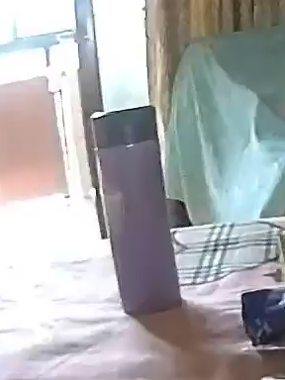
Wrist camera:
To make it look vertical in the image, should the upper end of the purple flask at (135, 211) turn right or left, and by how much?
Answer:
Turn it 8° right
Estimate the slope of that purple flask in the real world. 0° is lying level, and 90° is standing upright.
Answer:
86°
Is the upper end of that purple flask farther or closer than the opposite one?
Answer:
Closer
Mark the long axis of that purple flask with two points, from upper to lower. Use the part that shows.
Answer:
(123, 109) and (152, 312)
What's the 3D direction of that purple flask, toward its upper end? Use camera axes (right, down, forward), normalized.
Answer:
[-0.15, -0.98, -0.11]
